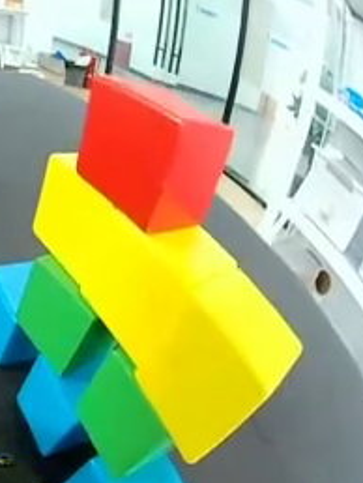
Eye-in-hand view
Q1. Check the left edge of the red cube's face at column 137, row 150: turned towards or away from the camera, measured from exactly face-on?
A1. away

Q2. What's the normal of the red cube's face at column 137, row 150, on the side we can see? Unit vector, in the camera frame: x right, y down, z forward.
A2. [-0.53, 0.13, -0.84]

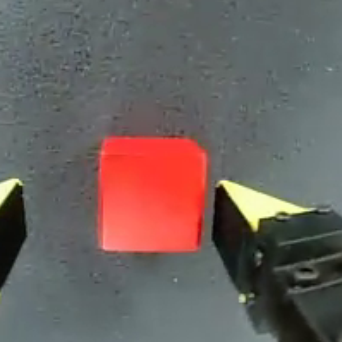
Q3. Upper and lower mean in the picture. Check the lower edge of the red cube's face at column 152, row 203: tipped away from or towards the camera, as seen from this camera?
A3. away

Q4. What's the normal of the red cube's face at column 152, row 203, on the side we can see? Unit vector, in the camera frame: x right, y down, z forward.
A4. [0.10, 0.20, -0.97]

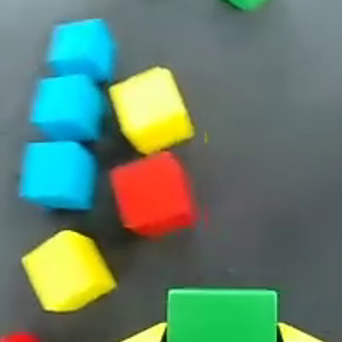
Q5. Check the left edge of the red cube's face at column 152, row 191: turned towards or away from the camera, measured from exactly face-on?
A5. away

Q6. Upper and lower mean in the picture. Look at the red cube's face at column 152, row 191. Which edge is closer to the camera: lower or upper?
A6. lower

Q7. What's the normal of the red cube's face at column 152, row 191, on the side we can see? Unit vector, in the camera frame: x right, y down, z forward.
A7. [-0.19, -0.30, -0.94]

